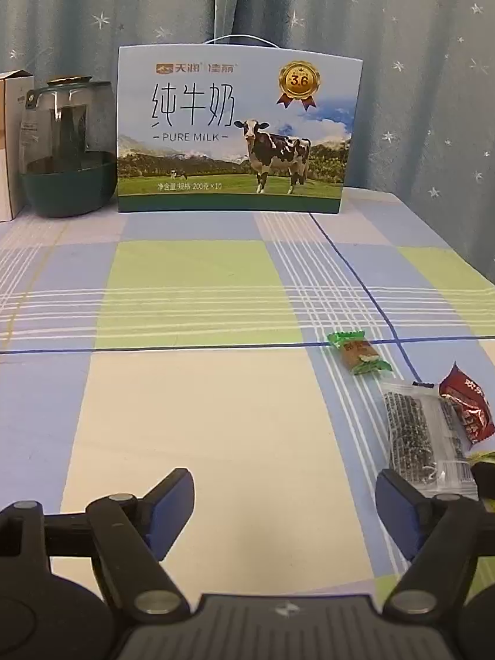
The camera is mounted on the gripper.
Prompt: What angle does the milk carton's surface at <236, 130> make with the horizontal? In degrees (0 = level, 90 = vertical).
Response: 87°

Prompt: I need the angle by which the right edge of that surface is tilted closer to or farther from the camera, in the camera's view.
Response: farther by 5°

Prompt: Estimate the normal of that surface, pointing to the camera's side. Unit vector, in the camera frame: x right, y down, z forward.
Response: [0.13, 0.54, -0.83]

